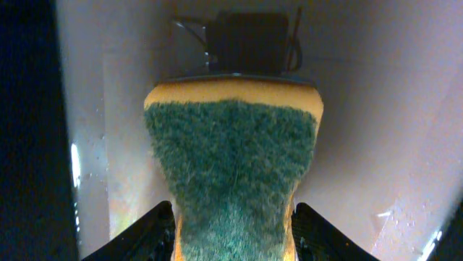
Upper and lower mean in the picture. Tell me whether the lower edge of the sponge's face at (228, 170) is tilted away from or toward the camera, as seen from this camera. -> away
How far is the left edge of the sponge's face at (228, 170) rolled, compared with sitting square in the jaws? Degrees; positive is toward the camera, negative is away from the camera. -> -1
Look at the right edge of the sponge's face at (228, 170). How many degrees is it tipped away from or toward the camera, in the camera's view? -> toward by 3 degrees
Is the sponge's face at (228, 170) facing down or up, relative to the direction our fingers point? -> up
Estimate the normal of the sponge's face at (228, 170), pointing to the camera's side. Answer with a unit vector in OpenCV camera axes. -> x=-0.03, y=0.27, z=-0.96
